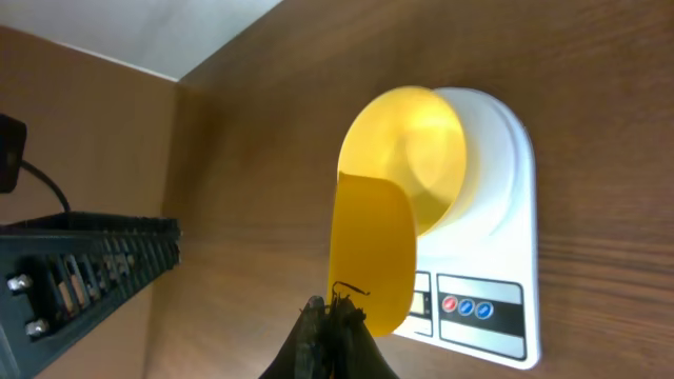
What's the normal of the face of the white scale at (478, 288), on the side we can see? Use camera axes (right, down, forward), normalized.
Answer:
x=-0.71, y=0.01, z=-0.70
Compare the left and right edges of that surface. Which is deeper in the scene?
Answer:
the left edge
